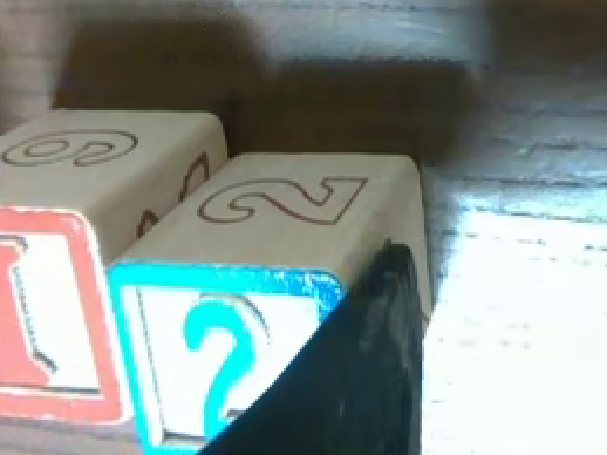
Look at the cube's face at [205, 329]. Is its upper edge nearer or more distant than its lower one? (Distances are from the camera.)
Nearer
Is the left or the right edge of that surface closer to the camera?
The right edge
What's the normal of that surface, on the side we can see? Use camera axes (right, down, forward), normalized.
(-0.36, 0.44, -0.83)
